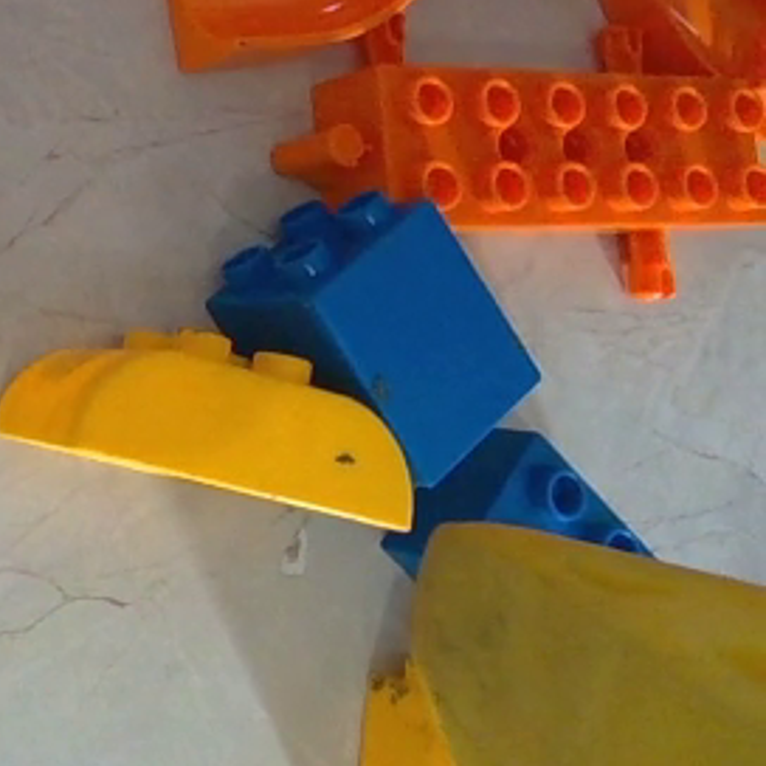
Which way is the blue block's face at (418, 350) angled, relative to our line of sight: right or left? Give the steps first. Normal (right, down, forward): [0.65, 0.00, -0.76]
Result: Right.
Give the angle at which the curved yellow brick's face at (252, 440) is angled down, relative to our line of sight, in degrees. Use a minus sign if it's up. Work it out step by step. Normal (right, down, forward): [0.66, 0.01, -0.75]
Result: 4
